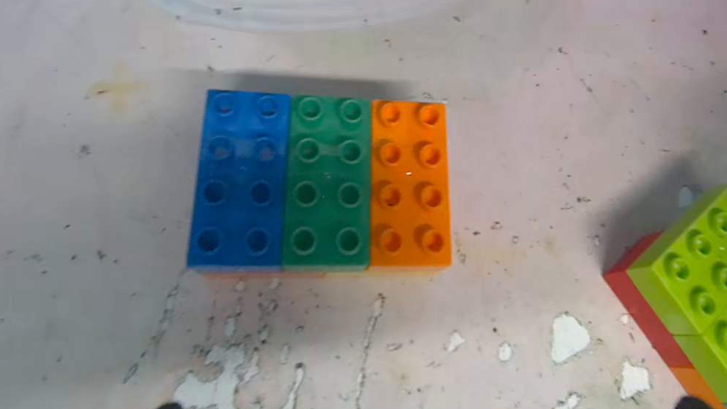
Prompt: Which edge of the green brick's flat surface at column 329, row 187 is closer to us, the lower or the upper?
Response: the lower edge

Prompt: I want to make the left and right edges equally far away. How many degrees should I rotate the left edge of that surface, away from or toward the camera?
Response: turn it 1° away from the camera

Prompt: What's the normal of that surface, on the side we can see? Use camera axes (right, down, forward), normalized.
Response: [0.09, -0.22, -0.97]

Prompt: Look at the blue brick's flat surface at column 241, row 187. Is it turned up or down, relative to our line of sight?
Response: up

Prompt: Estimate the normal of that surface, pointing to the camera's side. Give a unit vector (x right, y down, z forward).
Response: [0.08, -0.21, -0.98]

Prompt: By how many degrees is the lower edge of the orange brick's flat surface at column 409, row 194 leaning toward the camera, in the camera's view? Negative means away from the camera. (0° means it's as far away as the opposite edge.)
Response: 13

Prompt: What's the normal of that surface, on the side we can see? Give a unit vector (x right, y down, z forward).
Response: [0.05, -0.21, -0.98]

